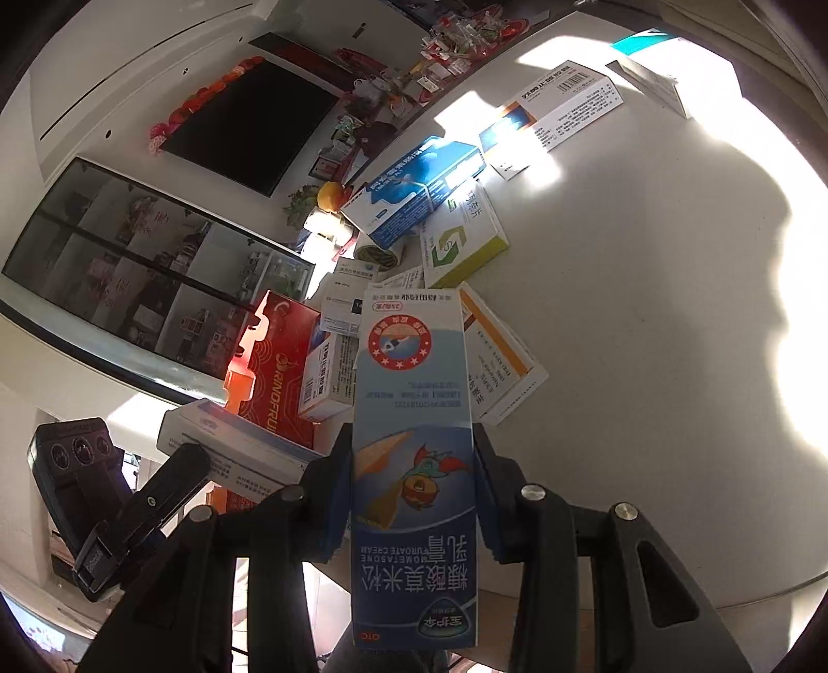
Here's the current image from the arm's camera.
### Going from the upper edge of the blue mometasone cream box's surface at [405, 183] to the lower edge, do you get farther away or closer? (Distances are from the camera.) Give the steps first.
Normal (right, down, forward): x=-0.45, y=-0.43, z=-0.78
Result: Closer.

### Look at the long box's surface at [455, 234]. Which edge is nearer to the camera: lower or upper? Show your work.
Normal (right, down, forward): x=-0.75, y=-0.35, z=-0.56
Result: Lower.

